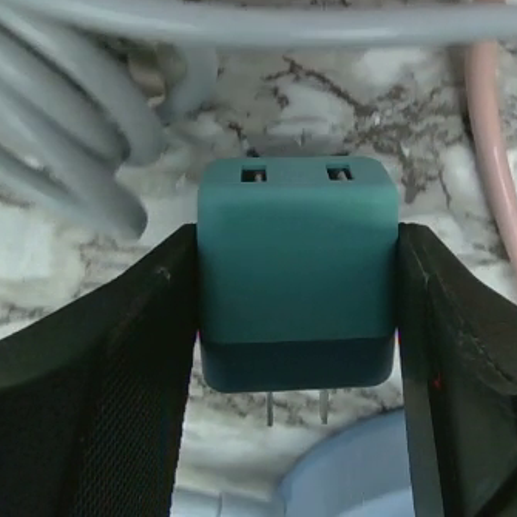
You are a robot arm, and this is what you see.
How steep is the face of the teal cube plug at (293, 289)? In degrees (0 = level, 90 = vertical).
8 degrees
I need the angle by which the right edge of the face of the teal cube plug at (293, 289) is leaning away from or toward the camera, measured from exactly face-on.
Away from the camera by 3 degrees
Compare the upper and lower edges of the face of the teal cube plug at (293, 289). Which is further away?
The lower edge
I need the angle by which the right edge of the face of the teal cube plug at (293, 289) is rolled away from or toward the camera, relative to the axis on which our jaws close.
Away from the camera by 5 degrees
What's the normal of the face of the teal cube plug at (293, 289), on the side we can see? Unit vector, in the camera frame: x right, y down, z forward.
x=-0.01, y=0.36, z=-0.93
